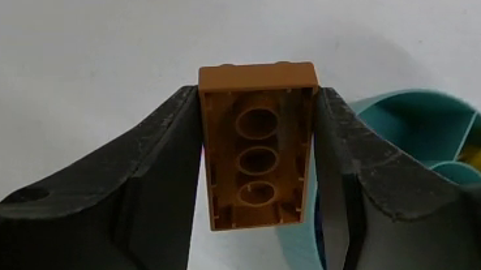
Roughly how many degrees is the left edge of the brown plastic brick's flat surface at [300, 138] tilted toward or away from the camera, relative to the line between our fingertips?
6 degrees toward the camera
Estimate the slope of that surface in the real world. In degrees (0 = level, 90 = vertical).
49 degrees
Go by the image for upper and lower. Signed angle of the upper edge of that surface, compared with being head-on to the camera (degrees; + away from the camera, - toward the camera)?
-46
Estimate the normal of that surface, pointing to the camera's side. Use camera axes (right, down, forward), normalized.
(0.05, 0.71, -0.70)
